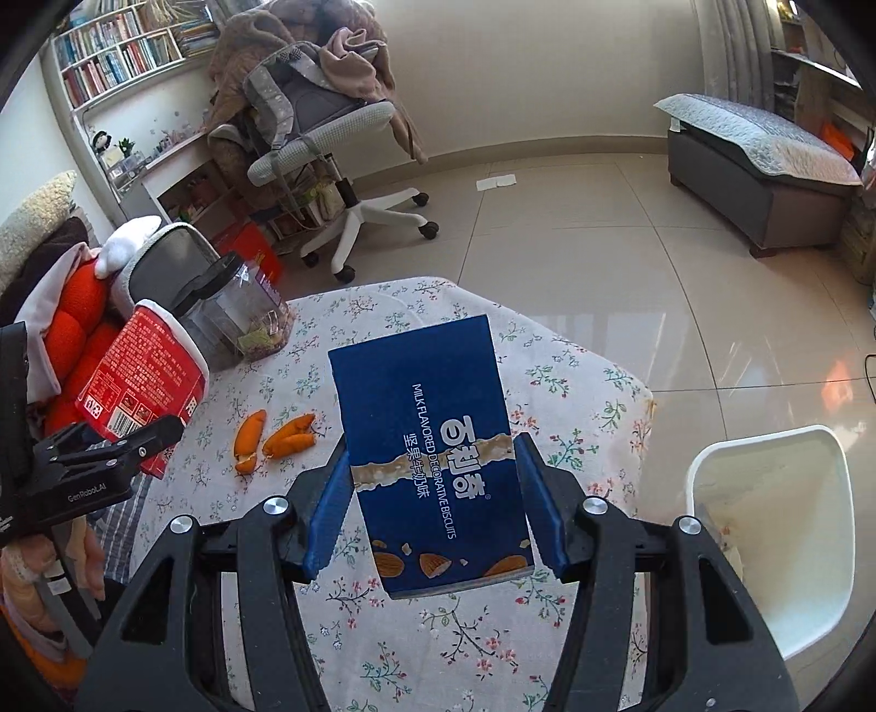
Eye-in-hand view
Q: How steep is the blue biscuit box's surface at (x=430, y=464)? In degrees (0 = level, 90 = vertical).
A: 37°
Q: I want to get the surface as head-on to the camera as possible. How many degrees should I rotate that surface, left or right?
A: Turn it right by 4°
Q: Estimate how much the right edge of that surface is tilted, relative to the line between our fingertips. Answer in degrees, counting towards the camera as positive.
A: 3
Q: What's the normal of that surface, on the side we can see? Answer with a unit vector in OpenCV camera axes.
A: (-0.05, -0.12, -0.99)
